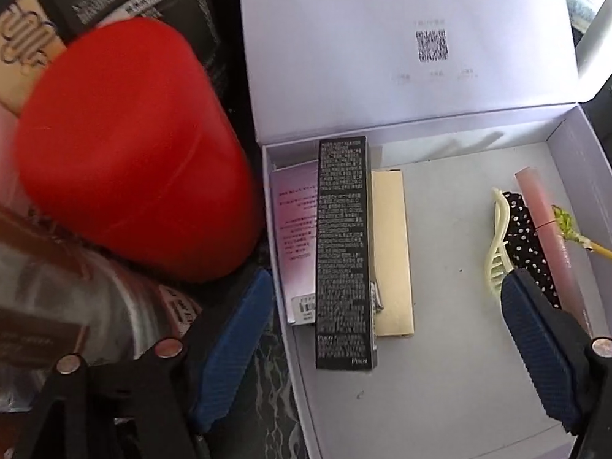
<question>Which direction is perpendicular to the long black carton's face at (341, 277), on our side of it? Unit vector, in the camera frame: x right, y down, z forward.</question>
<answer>x=-0.22, y=-0.28, z=-0.93</answer>
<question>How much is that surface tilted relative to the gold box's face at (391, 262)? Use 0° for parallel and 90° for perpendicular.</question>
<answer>9 degrees</answer>
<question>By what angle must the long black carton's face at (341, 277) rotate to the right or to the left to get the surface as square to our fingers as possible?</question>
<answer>Turn it 3 degrees right</answer>
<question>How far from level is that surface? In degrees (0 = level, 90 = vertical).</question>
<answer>6 degrees</answer>
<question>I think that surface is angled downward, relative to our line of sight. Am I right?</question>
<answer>No</answer>
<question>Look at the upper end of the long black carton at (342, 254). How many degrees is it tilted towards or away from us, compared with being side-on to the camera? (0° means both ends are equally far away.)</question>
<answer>14 degrees away</answer>
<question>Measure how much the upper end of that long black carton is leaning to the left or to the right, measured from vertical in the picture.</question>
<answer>0 degrees</answer>
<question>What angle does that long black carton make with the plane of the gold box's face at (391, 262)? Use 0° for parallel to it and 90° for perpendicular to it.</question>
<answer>0 degrees</answer>
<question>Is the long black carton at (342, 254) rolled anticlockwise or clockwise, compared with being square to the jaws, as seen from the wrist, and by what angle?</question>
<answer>2 degrees anticlockwise</answer>
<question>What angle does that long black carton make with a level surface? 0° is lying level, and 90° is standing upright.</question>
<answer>1 degree</answer>
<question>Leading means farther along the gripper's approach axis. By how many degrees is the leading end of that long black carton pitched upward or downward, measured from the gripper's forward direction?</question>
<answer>49 degrees up</answer>
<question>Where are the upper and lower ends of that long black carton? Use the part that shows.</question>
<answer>(344, 136) and (343, 371)</answer>
